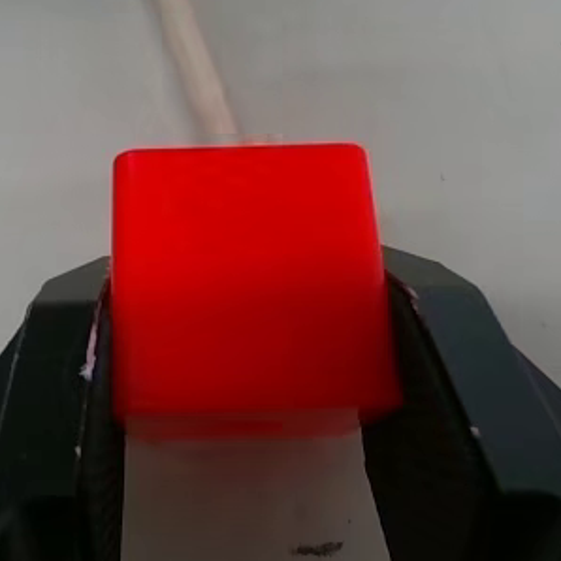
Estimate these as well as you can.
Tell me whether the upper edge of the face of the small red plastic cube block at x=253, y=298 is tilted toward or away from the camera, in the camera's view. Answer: Away
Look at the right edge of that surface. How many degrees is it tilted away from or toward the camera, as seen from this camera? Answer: Away by 5 degrees
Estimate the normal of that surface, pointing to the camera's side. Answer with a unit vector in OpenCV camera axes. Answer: (0.11, -0.26, -0.96)
